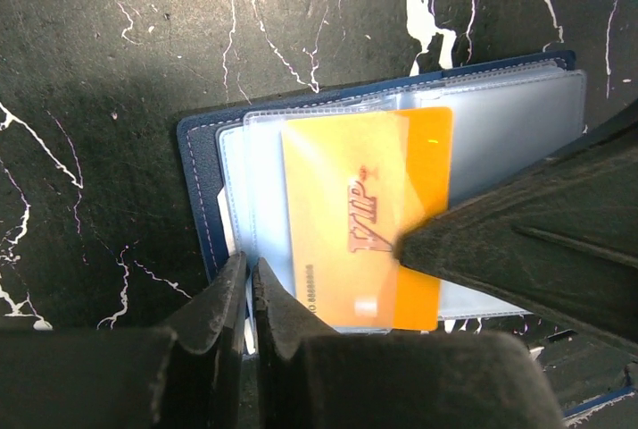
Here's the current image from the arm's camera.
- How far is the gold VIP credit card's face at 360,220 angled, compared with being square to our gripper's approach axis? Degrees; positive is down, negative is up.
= -32
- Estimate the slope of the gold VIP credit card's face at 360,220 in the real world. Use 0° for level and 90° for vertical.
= 17°
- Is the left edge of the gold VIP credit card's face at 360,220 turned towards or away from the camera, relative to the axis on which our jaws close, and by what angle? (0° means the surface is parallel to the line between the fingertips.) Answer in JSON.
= {"direction": "away", "degrees": 3}
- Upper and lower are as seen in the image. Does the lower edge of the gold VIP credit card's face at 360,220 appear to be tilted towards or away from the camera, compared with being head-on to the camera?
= away
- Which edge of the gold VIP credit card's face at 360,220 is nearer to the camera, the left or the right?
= the left edge
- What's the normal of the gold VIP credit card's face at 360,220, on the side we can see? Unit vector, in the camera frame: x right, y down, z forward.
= (0.11, 0.30, -0.95)
